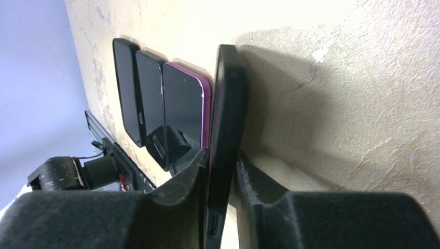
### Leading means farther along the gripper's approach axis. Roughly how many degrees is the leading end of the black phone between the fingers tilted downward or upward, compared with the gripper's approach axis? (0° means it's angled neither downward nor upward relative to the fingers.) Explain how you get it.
Ends: upper (237, 45); lower (212, 248)
Axis, lower to upper (right, down, forward): [0.10, -0.93, -0.35]
Fingers: [0.01, -0.77, 0.64]
Result: Up by 60 deg.

